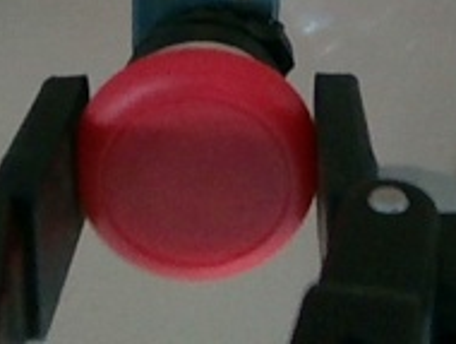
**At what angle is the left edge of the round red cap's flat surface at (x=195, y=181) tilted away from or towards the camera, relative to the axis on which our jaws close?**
towards by 1°

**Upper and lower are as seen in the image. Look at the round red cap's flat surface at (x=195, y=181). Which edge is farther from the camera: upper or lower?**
lower

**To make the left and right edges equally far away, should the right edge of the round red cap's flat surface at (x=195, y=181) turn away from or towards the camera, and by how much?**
turn it away from the camera by 3°

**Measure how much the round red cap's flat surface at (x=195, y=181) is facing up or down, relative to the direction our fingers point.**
down by 4°

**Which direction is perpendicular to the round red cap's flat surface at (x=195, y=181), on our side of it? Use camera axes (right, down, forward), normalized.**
(-0.02, 0.53, -0.85)

